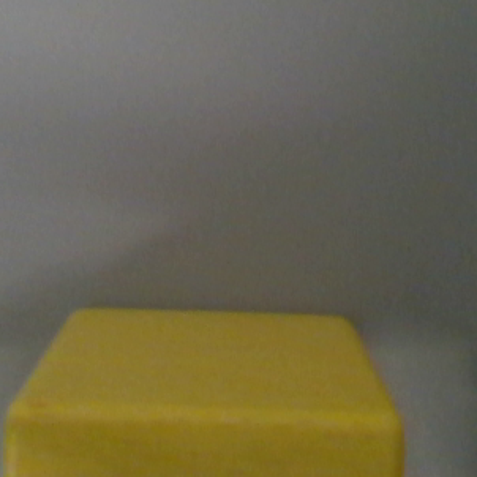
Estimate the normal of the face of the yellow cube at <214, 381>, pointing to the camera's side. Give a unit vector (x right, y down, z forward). x=0.03, y=-0.98, z=-0.20
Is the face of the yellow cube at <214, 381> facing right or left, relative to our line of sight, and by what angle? right by 5°
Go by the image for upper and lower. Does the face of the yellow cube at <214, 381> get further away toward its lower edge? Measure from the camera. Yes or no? no
